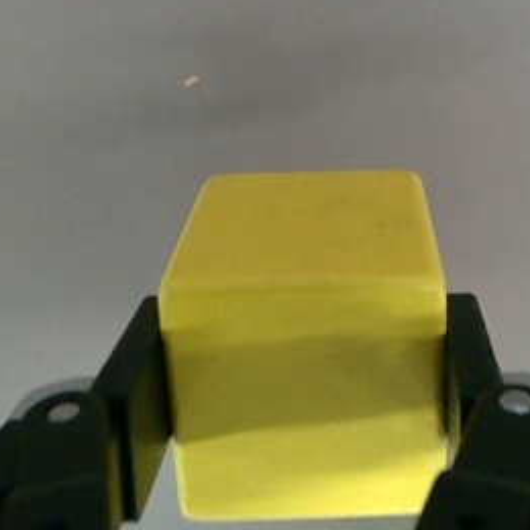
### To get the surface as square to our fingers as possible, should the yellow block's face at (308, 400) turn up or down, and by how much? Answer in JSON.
{"turn": "up", "degrees": 4}

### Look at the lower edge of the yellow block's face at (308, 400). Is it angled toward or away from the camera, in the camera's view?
away

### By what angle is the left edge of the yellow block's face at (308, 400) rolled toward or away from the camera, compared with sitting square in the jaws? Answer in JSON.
{"direction": "away", "degrees": 1}

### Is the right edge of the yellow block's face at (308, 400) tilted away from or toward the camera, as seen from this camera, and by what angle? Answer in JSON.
{"direction": "toward", "degrees": 4}

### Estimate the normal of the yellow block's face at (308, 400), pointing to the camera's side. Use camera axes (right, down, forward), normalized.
(-0.11, 0.44, -0.89)

